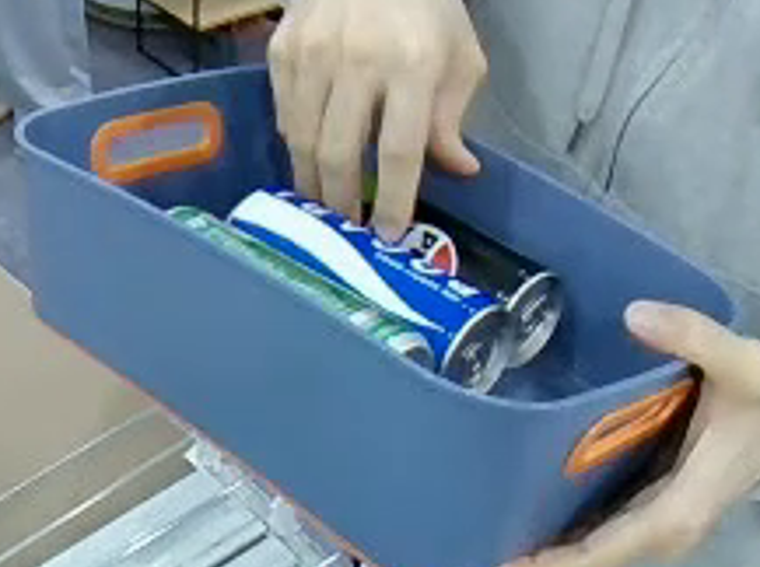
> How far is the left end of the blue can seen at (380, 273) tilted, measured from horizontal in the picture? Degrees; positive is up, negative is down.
30
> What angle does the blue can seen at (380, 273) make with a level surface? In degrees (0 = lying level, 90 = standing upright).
3 deg
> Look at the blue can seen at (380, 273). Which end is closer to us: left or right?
right
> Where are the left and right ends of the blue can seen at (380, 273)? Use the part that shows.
(242, 195) and (516, 355)
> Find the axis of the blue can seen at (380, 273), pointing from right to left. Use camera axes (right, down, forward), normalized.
x=-0.77, y=-0.46, z=0.44
